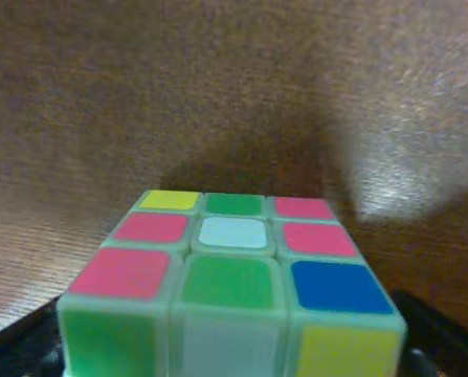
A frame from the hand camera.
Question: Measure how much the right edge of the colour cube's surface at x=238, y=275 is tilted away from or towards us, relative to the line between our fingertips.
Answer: Away by 2°

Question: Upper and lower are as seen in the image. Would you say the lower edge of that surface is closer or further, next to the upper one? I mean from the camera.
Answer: Closer

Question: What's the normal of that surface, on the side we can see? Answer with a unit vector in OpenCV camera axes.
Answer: [0.06, -0.93, -0.36]

